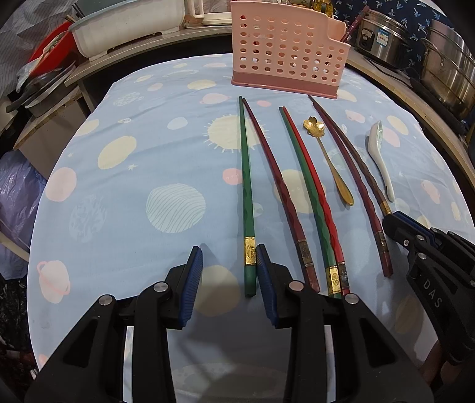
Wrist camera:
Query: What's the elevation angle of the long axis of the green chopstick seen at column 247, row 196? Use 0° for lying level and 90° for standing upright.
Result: 0°
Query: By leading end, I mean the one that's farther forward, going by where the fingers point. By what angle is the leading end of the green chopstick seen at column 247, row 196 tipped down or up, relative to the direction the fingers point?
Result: up by 42°
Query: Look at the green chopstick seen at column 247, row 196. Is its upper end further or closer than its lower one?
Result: further
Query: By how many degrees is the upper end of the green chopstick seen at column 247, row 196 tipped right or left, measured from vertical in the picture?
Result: left by 3°
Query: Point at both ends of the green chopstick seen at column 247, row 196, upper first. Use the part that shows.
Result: column 240, row 96 and column 250, row 296
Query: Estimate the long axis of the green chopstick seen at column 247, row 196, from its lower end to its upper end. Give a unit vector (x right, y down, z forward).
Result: [-0.01, -0.85, 0.53]
